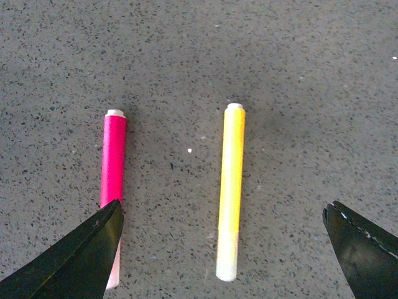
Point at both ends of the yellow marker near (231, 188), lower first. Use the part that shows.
(226, 281) and (236, 103)
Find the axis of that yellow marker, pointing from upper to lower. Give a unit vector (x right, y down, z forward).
x=-0.07, y=0.99, z=-0.09
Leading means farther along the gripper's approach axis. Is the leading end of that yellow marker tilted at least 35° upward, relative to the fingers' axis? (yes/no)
Yes
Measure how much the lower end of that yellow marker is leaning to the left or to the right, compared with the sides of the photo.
Left by 3°
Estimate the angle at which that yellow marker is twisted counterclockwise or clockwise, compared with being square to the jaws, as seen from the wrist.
CW by 3°
